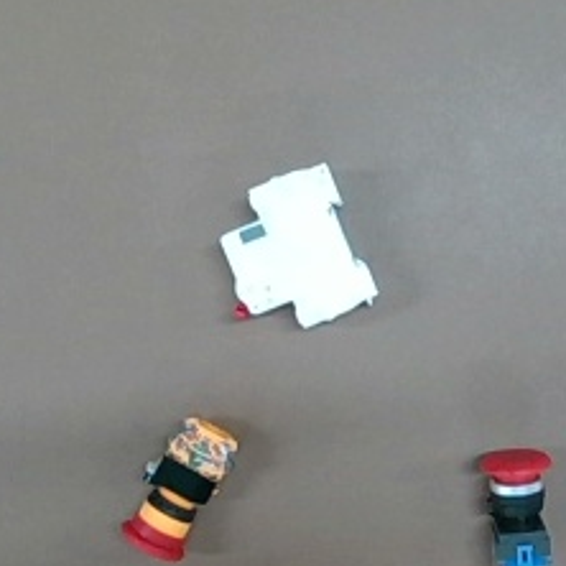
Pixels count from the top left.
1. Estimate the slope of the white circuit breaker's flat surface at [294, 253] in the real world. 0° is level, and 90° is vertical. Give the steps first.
Normal (right, down, forward): (-0.13, 0.02, -0.99)
Up: (-0.11, 0.01, -0.99)
Result: 1 degree
